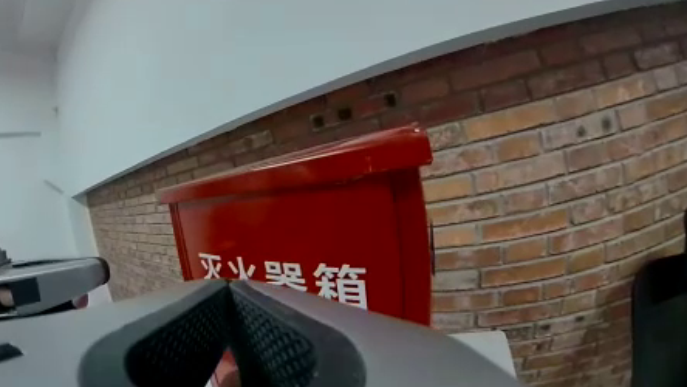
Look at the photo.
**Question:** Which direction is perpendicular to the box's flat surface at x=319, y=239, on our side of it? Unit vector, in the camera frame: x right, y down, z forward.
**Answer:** (-0.26, 0.24, -0.94)

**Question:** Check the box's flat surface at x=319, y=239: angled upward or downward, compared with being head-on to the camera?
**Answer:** down

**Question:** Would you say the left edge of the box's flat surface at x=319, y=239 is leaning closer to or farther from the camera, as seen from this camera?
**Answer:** farther

